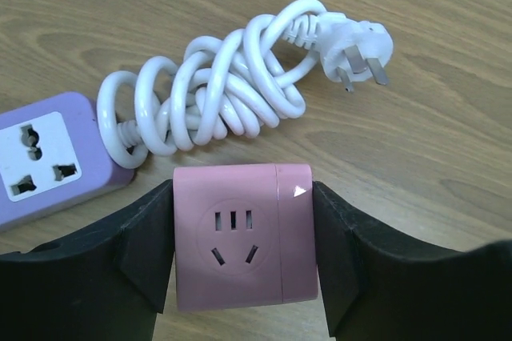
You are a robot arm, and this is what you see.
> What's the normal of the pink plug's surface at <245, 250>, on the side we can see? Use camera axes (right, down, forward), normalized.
(0.10, -0.10, -0.99)
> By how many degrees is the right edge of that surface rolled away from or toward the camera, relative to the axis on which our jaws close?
away from the camera by 6°
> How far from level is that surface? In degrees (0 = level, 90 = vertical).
4°
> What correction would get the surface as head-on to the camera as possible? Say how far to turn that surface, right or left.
turn it left by 4°
